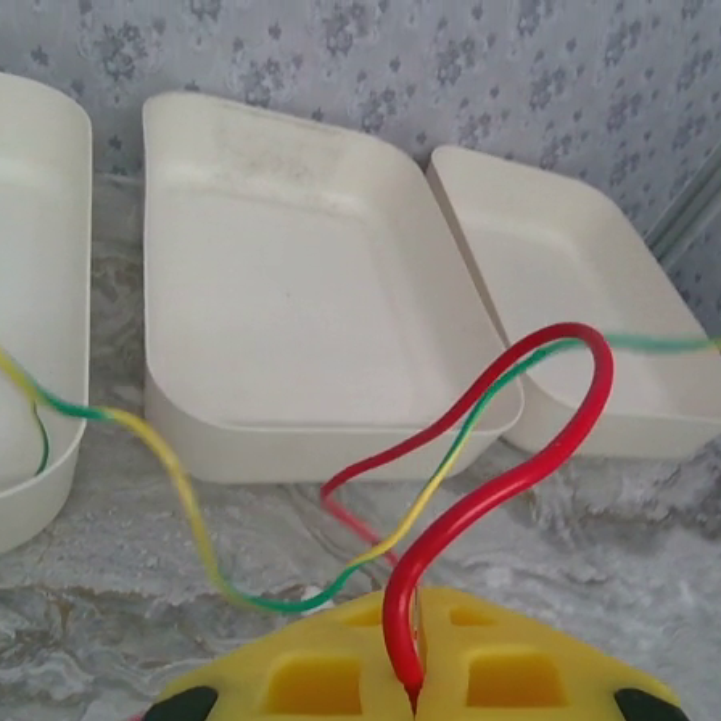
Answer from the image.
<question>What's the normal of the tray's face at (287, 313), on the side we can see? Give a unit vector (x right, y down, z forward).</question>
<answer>x=0.33, y=-0.66, z=-0.68</answer>
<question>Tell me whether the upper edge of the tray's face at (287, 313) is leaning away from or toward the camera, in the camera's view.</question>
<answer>Away</answer>
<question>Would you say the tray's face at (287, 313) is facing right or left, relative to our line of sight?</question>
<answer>Right</answer>
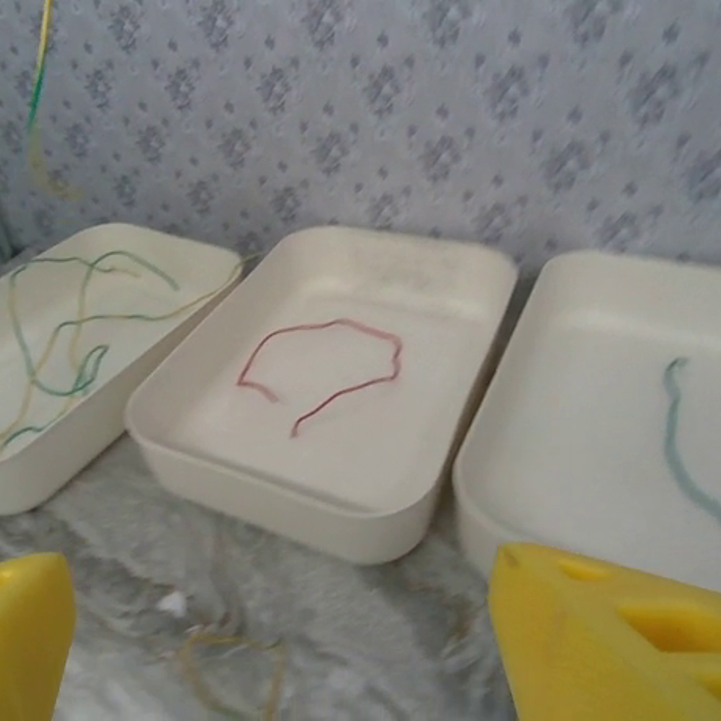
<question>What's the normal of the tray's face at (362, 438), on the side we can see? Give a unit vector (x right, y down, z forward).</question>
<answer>x=-0.02, y=-0.77, z=-0.64</answer>
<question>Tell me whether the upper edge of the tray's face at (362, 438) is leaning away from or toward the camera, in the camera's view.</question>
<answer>Away</answer>
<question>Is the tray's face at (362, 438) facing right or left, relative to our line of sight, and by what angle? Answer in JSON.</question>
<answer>{"direction": "left", "degrees": 1}</answer>
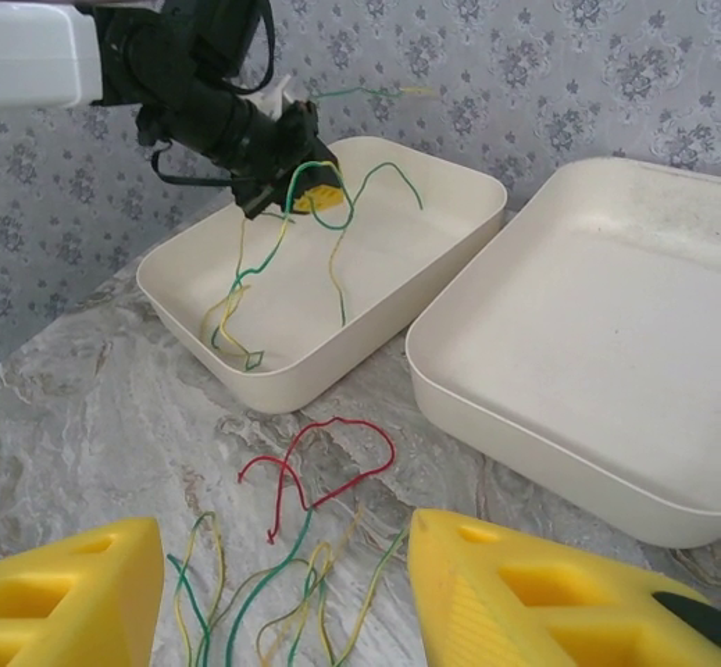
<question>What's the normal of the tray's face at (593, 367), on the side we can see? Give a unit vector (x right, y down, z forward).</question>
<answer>x=-0.08, y=-0.68, z=-0.73</answer>
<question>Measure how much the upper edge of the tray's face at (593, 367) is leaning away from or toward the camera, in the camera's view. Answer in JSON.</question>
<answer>{"direction": "away", "degrees": 41}</answer>
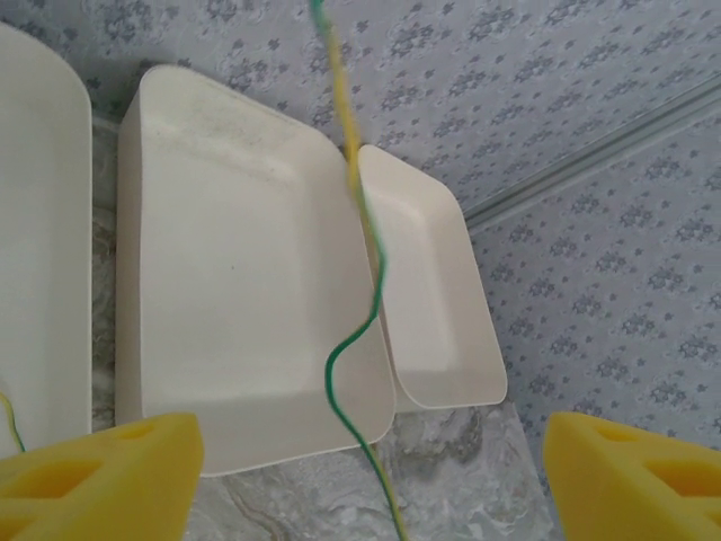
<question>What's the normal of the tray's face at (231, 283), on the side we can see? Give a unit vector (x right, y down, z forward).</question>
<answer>x=0.70, y=-0.37, z=-0.61</answer>
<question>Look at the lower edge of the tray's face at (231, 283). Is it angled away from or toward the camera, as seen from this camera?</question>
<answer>Toward</answer>
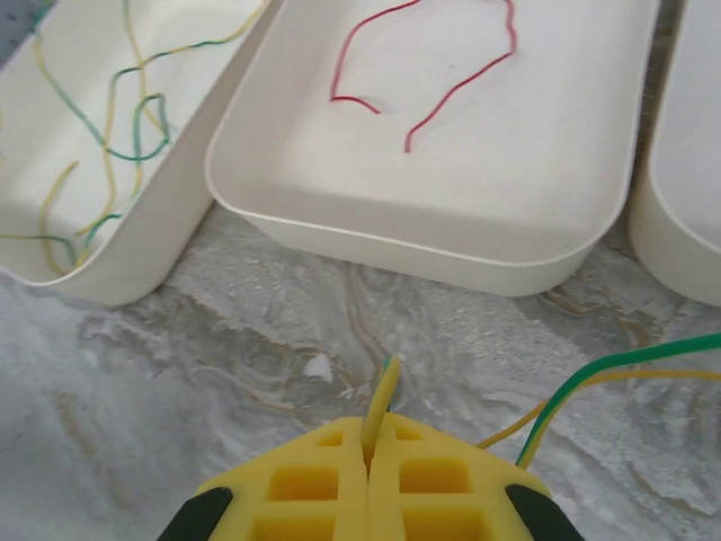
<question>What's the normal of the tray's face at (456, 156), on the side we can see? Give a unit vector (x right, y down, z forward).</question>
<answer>x=-0.28, y=-0.37, z=-0.89</answer>
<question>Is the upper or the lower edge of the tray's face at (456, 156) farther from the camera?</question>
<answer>The upper edge</answer>
